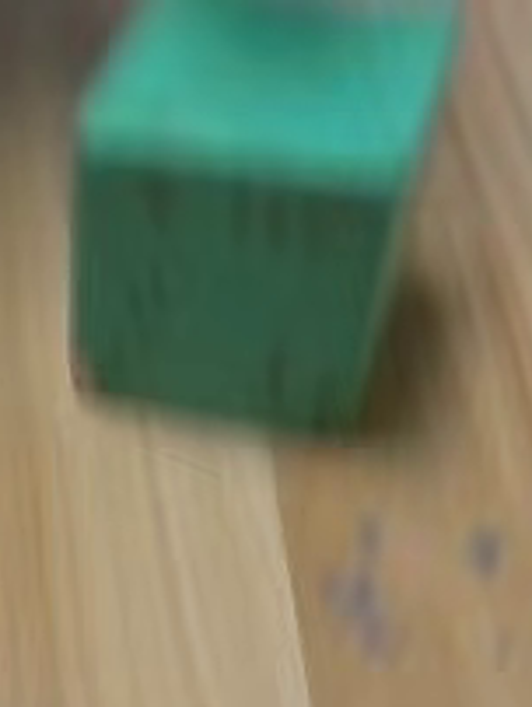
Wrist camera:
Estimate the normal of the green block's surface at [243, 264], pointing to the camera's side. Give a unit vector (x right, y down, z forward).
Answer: [-0.19, 0.55, -0.81]
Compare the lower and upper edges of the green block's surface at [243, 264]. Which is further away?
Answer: lower
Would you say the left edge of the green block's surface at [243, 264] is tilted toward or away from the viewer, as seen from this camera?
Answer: away
